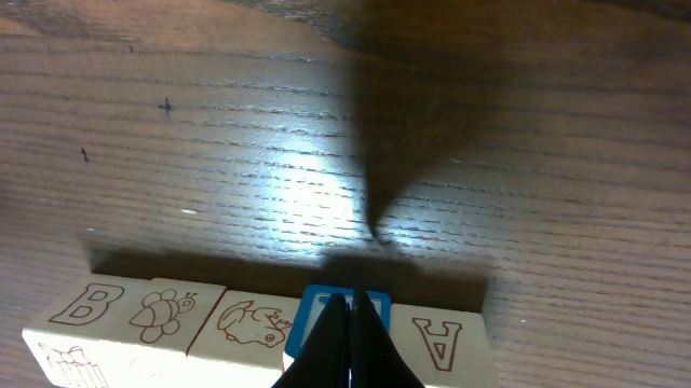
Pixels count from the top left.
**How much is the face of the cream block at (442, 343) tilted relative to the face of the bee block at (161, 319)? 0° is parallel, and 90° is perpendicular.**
2 deg.

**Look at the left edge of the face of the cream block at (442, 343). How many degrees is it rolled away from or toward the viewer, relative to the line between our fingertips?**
Toward the viewer by 2 deg.

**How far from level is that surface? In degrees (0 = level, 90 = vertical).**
90 deg.

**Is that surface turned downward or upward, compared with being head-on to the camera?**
Upward.

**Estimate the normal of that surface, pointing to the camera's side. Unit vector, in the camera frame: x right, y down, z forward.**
x=0.04, y=-0.89, z=-0.46

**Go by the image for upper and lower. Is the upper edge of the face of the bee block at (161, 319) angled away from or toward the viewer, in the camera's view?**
Away from the viewer.

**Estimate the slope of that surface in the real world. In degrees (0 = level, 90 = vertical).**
89 deg.

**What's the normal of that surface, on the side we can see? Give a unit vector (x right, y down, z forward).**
x=0.00, y=-0.88, z=-0.47

